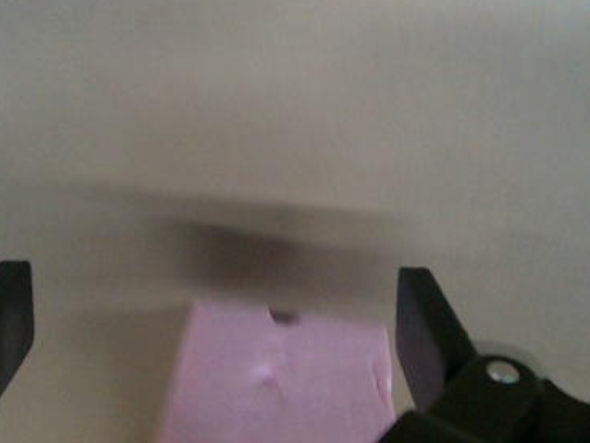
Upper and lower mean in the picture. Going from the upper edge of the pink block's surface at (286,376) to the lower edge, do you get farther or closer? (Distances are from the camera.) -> Closer.
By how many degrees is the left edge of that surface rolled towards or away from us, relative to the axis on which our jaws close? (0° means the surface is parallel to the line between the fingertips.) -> Towards us by 6 degrees.
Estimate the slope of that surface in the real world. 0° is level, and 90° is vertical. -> 89 degrees.
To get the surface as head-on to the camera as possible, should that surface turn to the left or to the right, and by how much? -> Turn it to the left by 10 degrees.
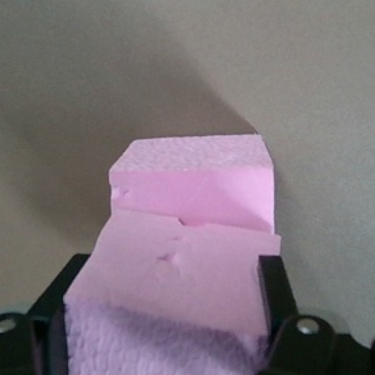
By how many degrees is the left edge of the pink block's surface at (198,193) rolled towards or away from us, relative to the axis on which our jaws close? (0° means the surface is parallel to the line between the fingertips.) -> Away from us by 4 degrees.
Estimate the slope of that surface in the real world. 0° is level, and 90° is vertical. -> 4 degrees.
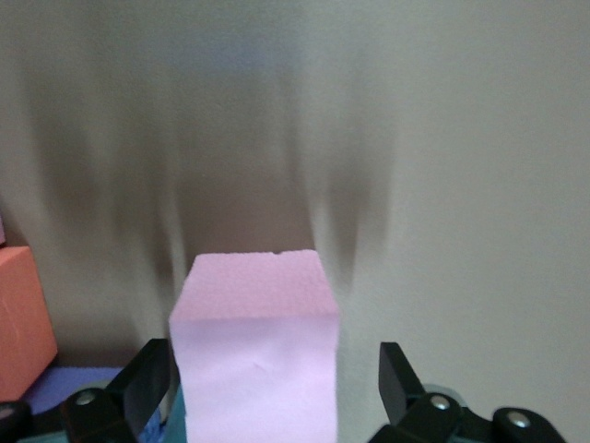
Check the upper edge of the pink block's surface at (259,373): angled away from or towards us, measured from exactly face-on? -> Towards us.
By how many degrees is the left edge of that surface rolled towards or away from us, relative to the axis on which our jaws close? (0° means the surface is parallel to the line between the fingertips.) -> Towards us by 6 degrees.
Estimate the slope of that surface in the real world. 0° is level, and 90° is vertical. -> 1 degree.
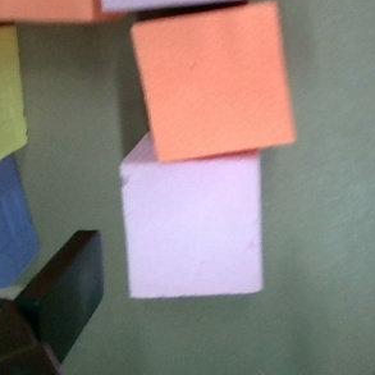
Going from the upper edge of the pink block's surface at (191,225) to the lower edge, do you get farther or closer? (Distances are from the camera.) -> Farther.
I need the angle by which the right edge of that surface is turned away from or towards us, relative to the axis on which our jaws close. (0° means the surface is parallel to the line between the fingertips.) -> Away from us by 3 degrees.
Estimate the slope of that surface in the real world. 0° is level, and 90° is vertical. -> 4 degrees.
